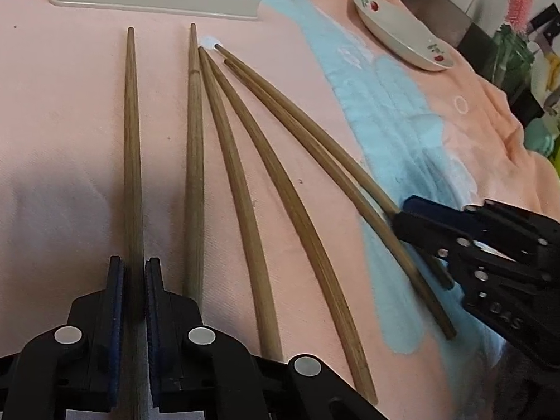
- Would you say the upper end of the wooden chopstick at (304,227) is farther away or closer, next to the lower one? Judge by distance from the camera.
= Farther away.
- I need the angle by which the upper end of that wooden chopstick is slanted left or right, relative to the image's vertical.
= Left by 25 degrees.
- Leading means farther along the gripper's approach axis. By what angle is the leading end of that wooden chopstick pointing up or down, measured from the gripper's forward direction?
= Up by 41 degrees.
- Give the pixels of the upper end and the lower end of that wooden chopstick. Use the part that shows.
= (208,57) and (370,406)
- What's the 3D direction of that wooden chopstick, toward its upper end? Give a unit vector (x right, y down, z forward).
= x=-0.42, y=-0.85, z=0.32
